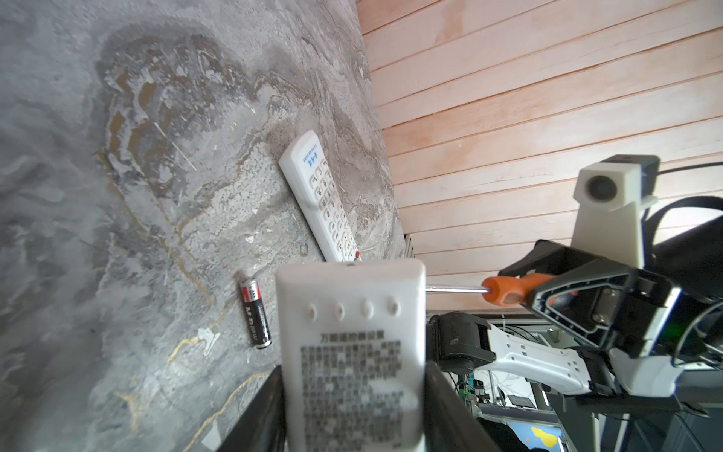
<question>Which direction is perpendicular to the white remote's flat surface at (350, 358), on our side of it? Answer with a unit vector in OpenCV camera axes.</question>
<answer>x=0.08, y=0.01, z=-1.00</answer>
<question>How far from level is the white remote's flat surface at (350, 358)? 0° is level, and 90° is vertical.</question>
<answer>66°</answer>
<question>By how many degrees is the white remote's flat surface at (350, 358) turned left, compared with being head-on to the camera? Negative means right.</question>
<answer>-2</answer>
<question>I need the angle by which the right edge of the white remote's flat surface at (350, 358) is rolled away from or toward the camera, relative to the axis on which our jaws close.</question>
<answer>2° away</answer>
